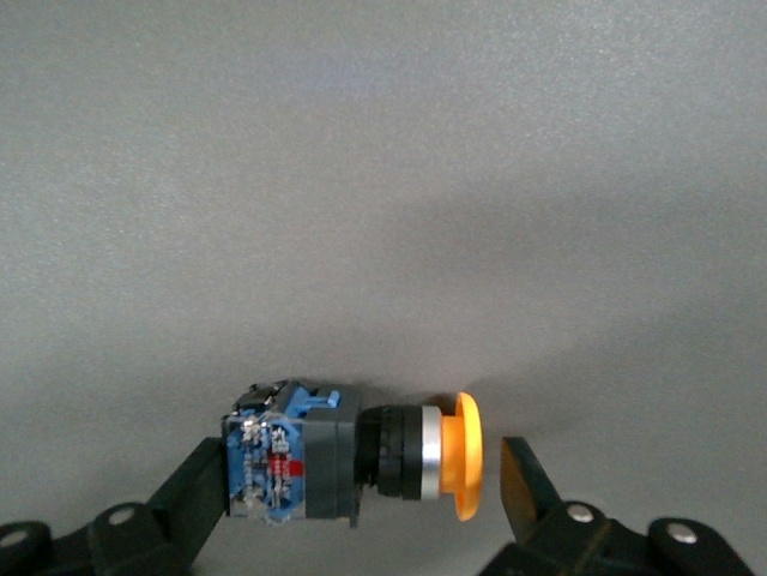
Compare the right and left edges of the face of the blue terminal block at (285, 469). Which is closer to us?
right

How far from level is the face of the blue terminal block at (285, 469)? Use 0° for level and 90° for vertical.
7°

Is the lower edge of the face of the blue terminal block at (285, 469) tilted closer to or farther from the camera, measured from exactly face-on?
farther

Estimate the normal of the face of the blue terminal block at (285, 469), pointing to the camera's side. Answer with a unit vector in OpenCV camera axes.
[-0.08, 0.09, -0.99]

